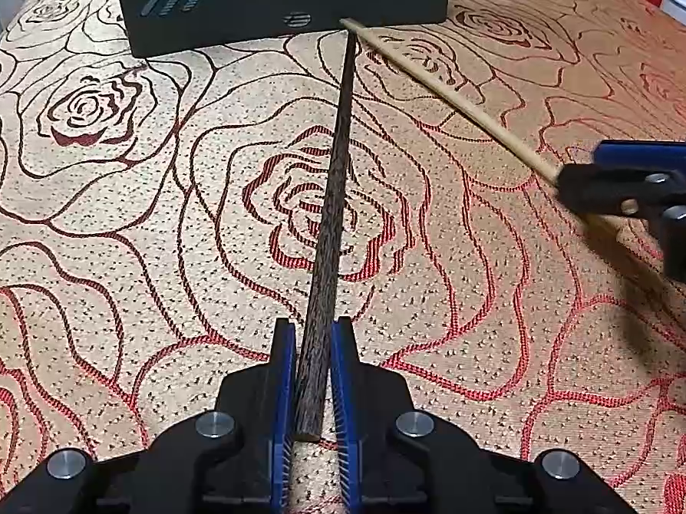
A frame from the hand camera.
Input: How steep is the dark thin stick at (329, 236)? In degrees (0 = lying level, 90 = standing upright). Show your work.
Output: Ends: lower (303, 440); upper (352, 31)
Axis, upper to lower (right, down, forward): (-0.07, 0.77, -0.64)
Up: (0.03, -0.64, -0.77)
Result: 0 degrees
